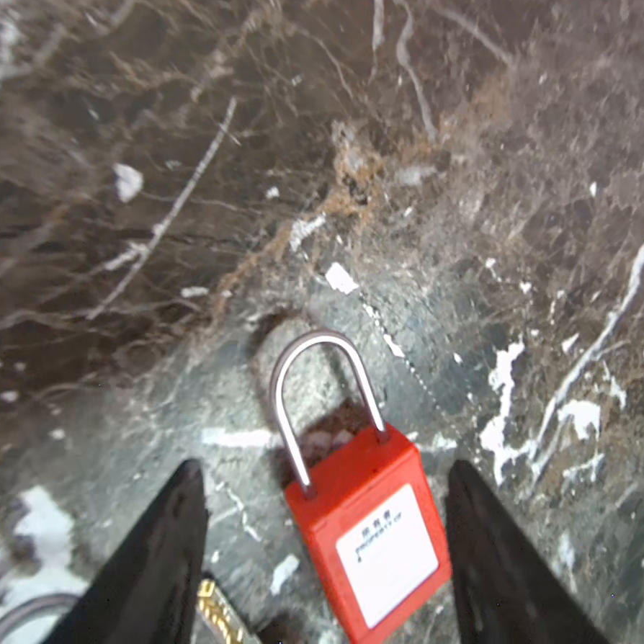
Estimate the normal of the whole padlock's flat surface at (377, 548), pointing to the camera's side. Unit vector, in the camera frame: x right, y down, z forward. [0.42, 0.24, -0.88]
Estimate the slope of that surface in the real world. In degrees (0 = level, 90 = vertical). 0°
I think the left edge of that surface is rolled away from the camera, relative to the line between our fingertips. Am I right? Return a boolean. false
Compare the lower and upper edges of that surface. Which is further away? lower
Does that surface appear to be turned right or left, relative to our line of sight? right
